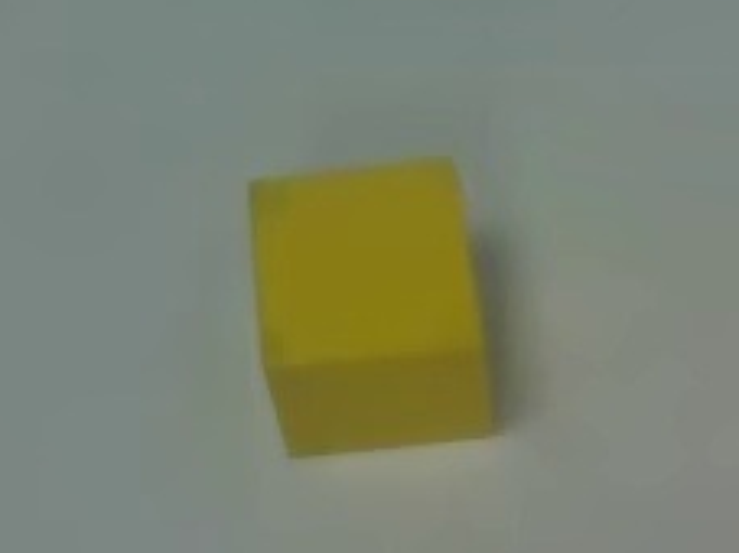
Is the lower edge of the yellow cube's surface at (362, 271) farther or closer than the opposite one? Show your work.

Normal (right, down, forward): x=-0.08, y=-0.46, z=-0.88
Result: Closer.

